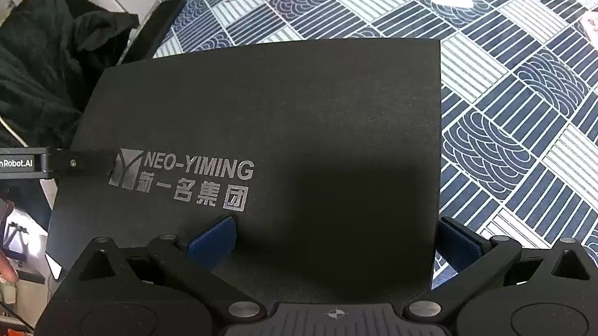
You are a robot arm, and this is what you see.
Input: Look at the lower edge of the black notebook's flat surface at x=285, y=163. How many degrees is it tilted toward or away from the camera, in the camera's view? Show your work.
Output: Normal (right, down, forward): (-0.36, -0.29, -0.89)
Result: 19° toward
